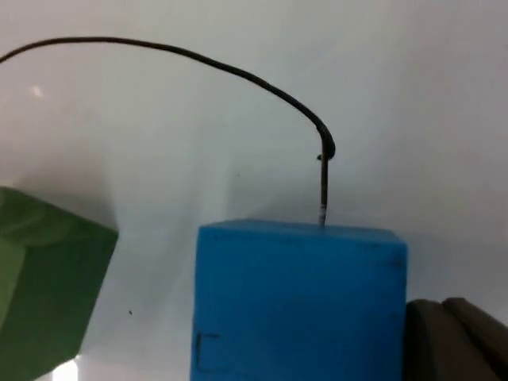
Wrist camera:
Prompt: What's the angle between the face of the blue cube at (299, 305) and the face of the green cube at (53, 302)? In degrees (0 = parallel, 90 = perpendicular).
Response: 89 degrees.

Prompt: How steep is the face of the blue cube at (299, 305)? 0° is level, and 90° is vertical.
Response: 1 degree.

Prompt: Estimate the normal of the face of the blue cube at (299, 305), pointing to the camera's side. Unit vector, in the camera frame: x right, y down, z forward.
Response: (-0.18, -0.05, -0.98)

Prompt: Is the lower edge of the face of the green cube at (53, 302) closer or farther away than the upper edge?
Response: Farther away.

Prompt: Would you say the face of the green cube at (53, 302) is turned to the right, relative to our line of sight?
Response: Yes.

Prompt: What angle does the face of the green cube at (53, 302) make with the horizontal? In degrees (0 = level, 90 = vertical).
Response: 88 degrees.

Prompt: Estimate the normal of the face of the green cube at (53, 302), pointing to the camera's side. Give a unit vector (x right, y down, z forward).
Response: (0.93, 0.29, -0.21)

